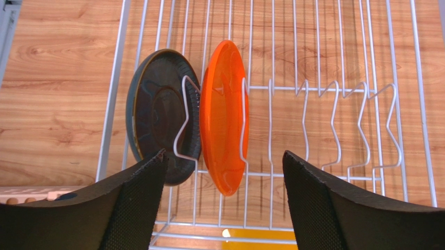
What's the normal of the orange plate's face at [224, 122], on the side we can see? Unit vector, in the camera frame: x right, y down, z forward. (0.95, -0.01, -0.31)
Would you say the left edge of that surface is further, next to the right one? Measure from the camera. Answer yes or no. no
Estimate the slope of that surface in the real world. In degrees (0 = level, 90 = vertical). 74 degrees
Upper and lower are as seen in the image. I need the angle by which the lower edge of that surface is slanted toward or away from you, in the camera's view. 3 degrees toward
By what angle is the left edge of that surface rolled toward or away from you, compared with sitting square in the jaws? 73 degrees toward
